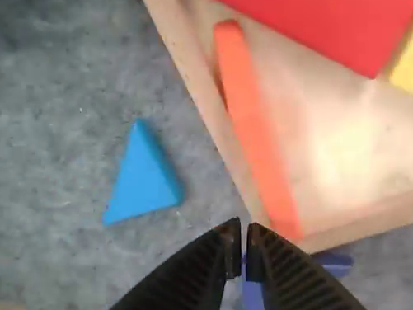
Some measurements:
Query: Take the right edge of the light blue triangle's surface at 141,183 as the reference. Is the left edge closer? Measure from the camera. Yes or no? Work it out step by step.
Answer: Normal (right, down, forward): [-0.13, 0.38, -0.92]
Result: No.
